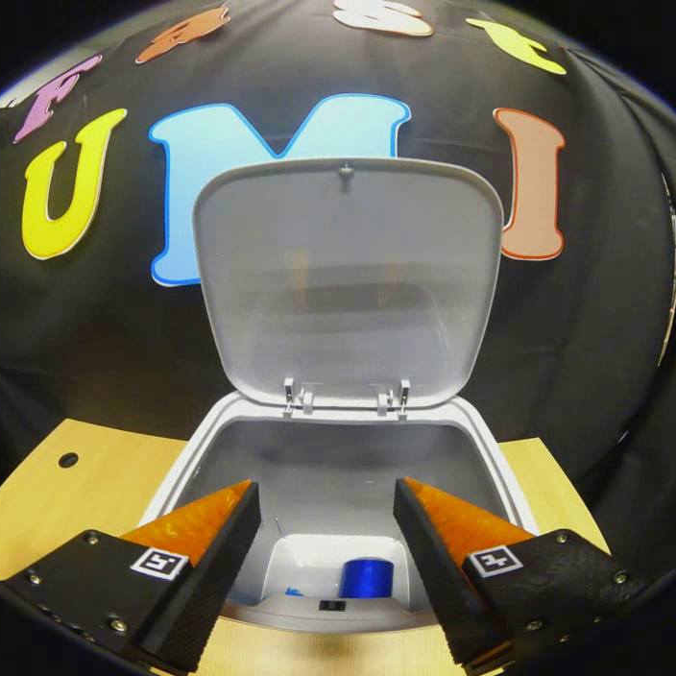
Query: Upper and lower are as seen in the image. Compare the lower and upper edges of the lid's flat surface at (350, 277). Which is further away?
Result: Lower
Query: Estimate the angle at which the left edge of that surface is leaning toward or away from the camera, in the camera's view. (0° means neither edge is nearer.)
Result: 0°
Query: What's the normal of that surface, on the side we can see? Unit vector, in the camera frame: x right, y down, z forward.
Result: x=-0.03, y=0.49, z=-0.87
